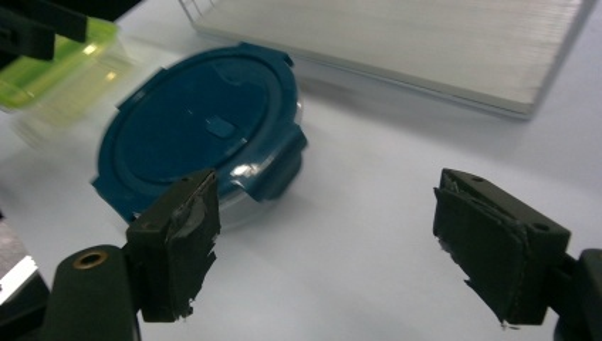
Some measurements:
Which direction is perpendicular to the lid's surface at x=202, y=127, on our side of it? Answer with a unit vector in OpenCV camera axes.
(-0.24, -0.52, -0.82)
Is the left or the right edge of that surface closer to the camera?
The right edge
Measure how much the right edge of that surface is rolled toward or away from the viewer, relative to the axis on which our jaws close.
Toward the viewer by 14°
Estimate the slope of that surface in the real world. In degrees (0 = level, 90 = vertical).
1°
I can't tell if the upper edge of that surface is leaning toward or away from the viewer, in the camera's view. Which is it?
Away from the viewer
